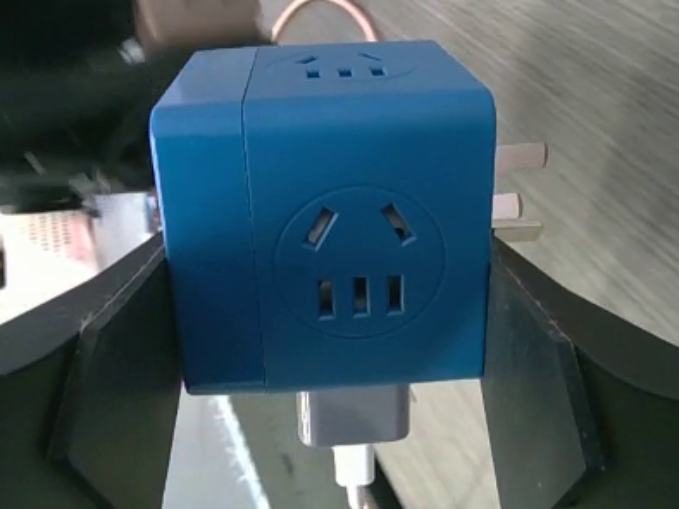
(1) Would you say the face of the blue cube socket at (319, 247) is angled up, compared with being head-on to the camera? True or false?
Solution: false
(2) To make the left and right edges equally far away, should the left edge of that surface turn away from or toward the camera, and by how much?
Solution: turn it 2° away from the camera
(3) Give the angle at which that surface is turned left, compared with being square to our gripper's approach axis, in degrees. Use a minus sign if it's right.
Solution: -4
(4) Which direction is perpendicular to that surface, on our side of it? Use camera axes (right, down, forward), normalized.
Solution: x=0.05, y=0.42, z=-0.90
